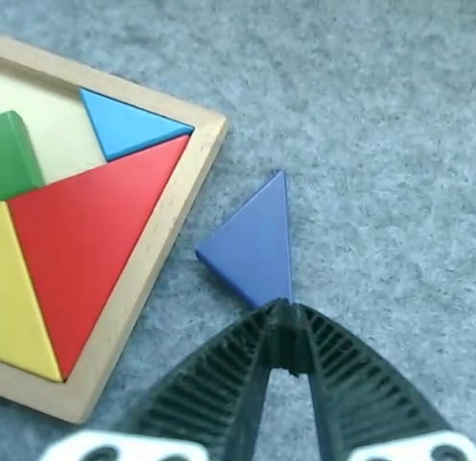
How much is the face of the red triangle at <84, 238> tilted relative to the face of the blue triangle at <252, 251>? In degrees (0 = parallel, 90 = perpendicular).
2°.
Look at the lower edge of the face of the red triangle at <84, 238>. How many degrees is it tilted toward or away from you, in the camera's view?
Toward by 17°.
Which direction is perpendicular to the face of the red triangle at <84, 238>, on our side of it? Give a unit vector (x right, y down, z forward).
[-0.07, -0.29, -0.96]
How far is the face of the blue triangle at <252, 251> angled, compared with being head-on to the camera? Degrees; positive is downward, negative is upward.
-14
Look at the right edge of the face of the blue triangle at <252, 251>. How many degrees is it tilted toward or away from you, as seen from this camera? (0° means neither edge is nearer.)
0°.
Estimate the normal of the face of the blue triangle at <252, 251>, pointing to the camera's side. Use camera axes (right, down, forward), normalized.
[-0.04, -0.29, -0.96]
